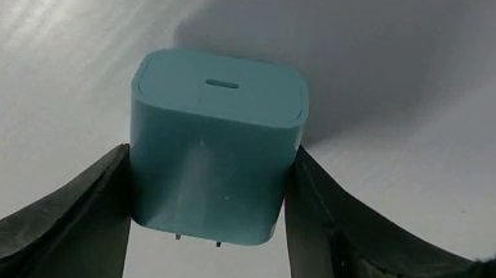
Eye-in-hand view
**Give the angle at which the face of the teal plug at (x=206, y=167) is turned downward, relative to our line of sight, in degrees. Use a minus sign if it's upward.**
38

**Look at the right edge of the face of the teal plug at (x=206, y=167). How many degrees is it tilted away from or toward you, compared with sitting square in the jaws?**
4 degrees toward

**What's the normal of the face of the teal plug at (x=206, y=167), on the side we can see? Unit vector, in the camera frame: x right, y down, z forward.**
x=-0.05, y=0.57, z=-0.82

